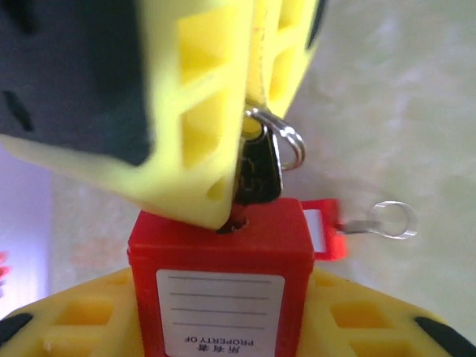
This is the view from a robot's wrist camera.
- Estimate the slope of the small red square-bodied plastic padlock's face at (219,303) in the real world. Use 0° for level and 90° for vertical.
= 45°.
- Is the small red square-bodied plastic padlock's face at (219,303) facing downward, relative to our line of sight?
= Yes.
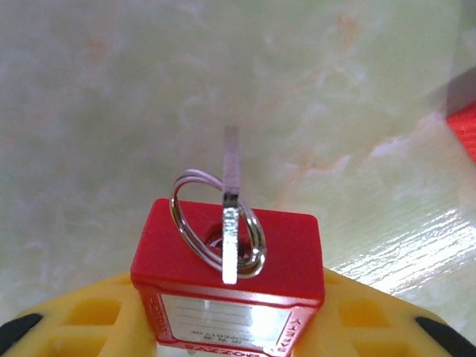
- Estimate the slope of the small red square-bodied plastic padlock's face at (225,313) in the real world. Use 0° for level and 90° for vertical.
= 37°.
